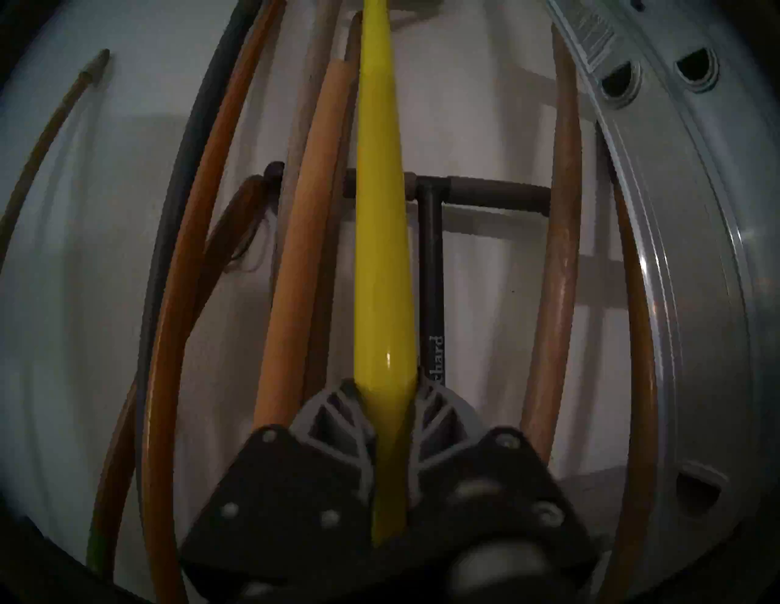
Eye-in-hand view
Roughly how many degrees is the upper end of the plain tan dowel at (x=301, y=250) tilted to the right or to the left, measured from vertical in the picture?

to the right by 11 degrees

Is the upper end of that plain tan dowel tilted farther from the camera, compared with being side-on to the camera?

yes

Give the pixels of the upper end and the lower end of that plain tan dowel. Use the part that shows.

(x=343, y=60) and (x=272, y=430)

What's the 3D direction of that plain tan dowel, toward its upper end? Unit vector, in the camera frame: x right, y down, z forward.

x=0.07, y=-0.95, z=0.29

